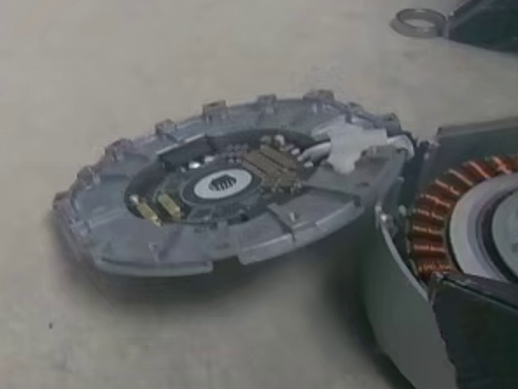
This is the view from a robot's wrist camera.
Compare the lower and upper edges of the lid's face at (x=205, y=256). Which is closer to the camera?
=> The lower edge.
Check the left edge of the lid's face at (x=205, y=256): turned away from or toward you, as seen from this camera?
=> Away from me.
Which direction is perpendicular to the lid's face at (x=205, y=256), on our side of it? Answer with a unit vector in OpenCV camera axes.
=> [-0.19, -0.86, -0.47]
